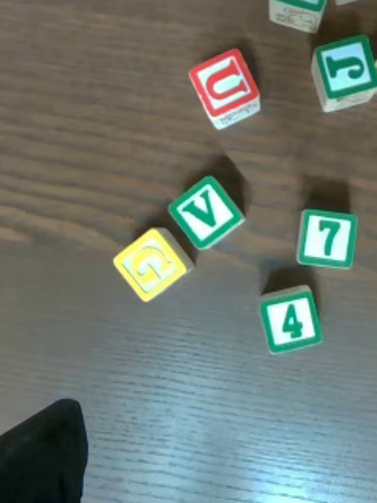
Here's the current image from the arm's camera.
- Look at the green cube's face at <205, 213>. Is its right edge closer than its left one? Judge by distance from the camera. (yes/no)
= yes
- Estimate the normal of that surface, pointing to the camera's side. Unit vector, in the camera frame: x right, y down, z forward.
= [-0.18, 0.03, -0.98]
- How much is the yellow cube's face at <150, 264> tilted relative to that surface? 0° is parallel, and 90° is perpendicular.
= 2 degrees
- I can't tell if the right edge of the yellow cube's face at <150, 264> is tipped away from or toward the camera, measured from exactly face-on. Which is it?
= toward the camera
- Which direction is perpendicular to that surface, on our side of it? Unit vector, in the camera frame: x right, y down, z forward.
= [-0.15, 0.06, -0.99]
